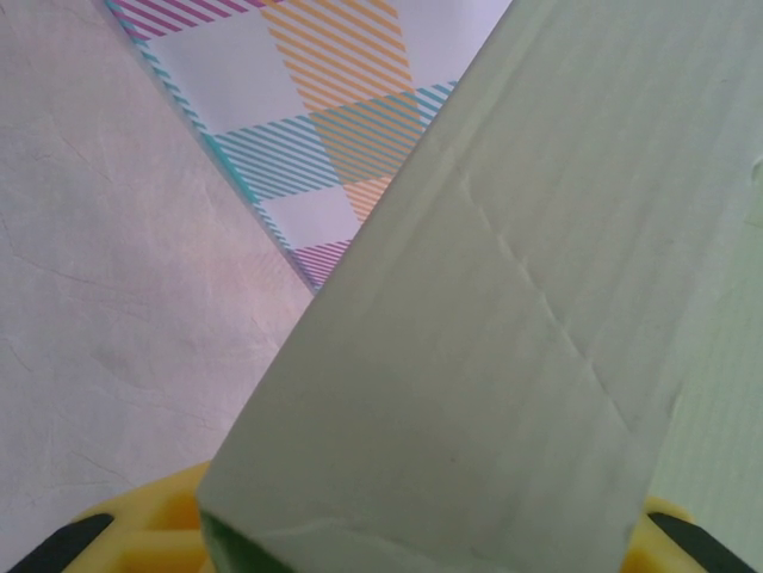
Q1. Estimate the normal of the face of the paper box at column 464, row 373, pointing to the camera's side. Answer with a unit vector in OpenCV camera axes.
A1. [0.07, -0.25, -0.96]

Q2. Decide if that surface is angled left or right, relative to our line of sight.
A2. Right

